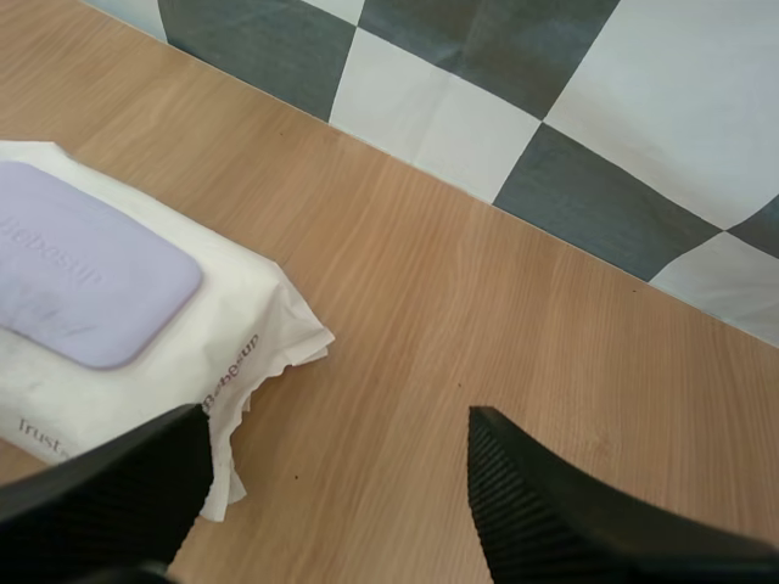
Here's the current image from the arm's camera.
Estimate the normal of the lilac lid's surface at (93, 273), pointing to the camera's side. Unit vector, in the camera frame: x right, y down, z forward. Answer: (0.34, -0.54, -0.77)
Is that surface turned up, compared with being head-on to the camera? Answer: Yes.
